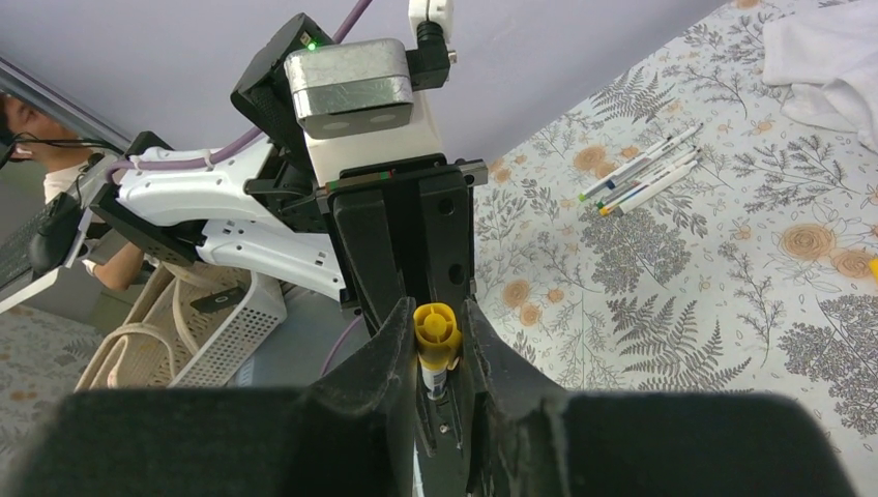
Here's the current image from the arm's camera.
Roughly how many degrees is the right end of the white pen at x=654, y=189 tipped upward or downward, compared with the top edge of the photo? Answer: Upward by 33°
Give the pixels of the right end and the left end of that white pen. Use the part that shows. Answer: x=697, y=161 and x=614, y=214
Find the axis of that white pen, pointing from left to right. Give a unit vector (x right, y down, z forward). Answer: [0.79, -0.55, -0.28]
